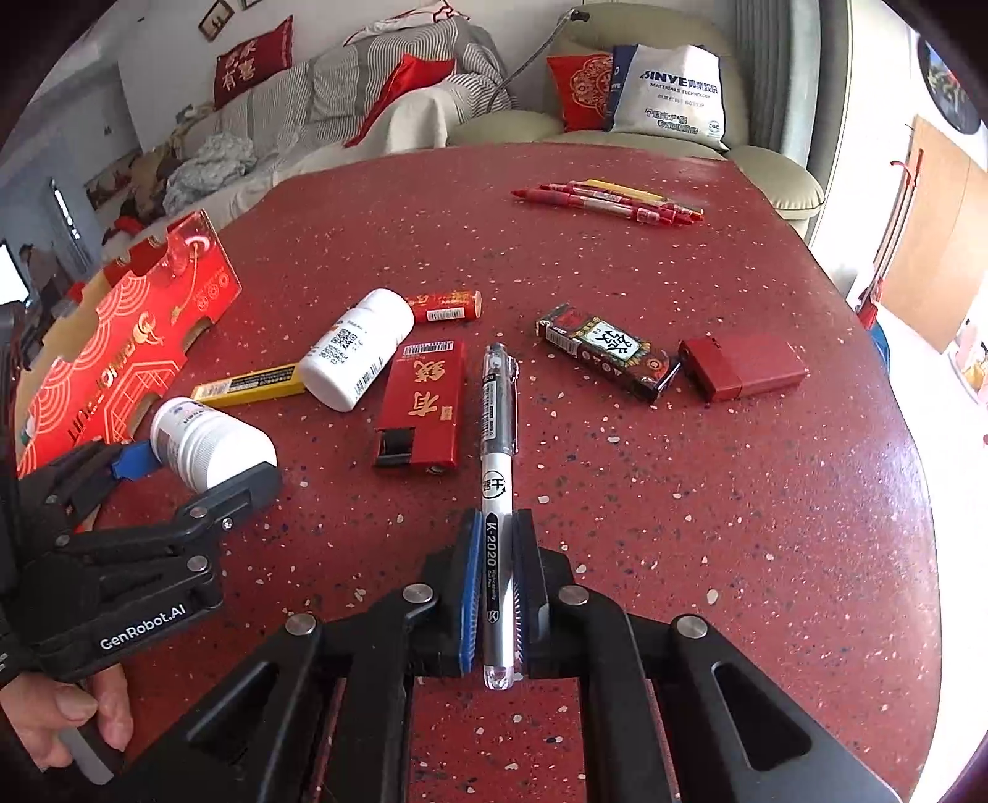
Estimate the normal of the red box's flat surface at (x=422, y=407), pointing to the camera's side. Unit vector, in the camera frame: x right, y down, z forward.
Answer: x=-0.11, y=-0.62, z=-0.78
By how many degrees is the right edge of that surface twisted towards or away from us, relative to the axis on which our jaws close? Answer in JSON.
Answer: {"direction": "towards", "degrees": 6}
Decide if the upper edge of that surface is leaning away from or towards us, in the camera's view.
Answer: away
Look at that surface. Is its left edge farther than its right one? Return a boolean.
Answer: true
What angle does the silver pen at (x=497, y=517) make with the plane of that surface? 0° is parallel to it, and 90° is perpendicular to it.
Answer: 2°
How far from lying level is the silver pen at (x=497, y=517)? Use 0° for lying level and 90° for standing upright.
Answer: 2°
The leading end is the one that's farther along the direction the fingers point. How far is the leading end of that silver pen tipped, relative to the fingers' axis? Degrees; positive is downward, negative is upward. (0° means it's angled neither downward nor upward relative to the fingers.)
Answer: -38
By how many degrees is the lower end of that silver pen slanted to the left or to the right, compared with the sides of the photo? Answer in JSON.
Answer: {"direction": "none", "degrees": 0}
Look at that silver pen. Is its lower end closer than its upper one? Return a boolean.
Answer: true
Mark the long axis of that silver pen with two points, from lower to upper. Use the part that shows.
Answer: (x=496, y=689) and (x=497, y=343)
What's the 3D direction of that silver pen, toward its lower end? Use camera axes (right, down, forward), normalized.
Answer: x=-0.01, y=0.76, z=-0.65
